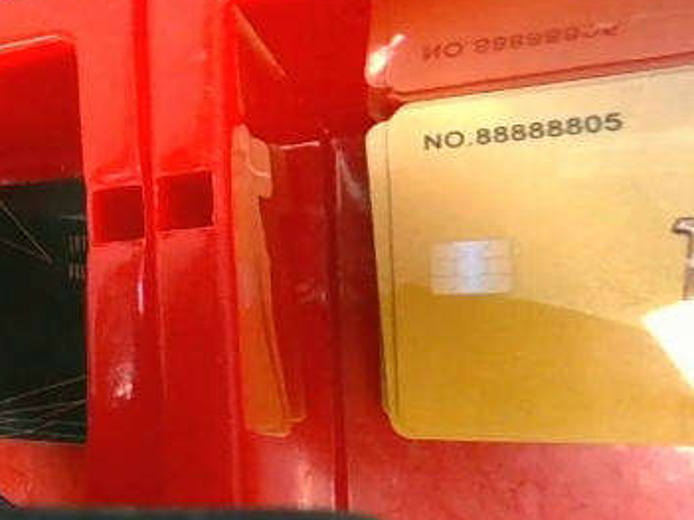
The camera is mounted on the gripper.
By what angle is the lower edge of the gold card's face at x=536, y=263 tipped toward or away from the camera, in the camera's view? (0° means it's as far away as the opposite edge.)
5 degrees toward
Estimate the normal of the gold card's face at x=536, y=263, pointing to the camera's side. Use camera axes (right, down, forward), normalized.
[-0.12, -0.08, -0.99]
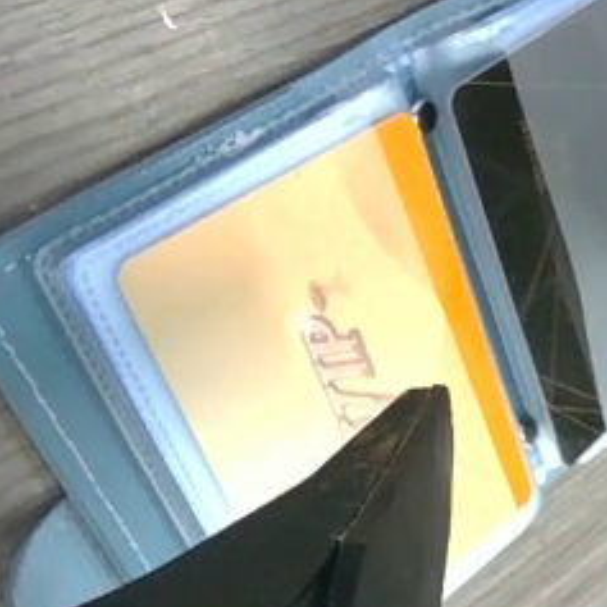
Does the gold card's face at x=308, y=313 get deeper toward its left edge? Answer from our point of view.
No
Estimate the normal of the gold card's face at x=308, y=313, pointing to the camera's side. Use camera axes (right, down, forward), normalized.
[0.50, 0.23, -0.84]
